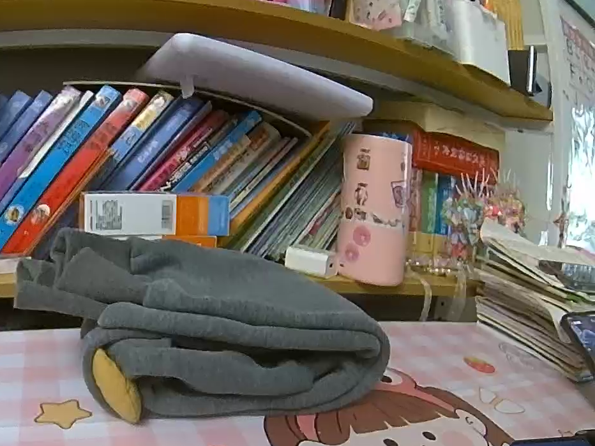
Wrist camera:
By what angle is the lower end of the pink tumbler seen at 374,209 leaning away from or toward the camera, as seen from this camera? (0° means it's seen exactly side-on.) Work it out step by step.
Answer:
Ends: lower 367,283; upper 377,136
Axis, upper to lower (right, down, forward): (-0.09, 0.99, 0.08)
Result: 2 degrees away
